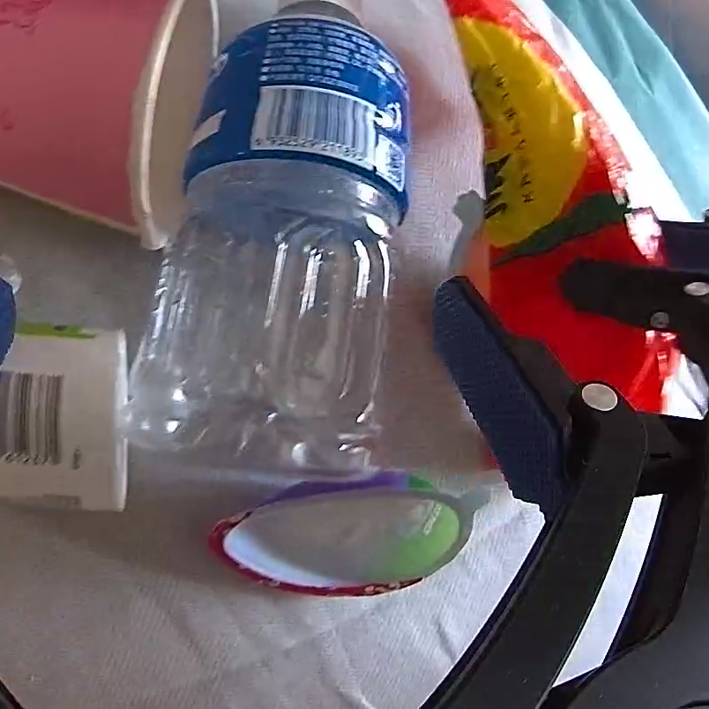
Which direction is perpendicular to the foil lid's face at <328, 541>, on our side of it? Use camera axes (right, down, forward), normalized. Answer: x=0.31, y=-0.14, z=-0.94
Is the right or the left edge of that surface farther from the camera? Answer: right
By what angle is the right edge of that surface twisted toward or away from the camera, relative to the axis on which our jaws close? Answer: 4° away
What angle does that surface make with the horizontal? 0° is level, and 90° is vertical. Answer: 2°
